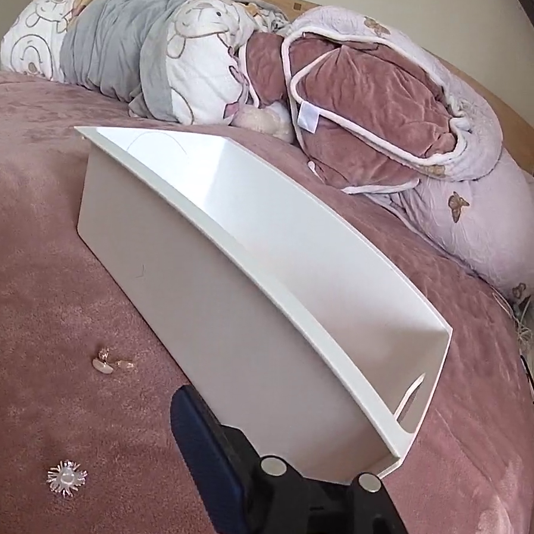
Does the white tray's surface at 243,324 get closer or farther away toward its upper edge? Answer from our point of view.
Closer
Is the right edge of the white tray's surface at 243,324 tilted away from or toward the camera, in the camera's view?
Toward
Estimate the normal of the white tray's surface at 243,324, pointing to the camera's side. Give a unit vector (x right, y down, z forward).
x=-0.61, y=0.22, z=-0.76
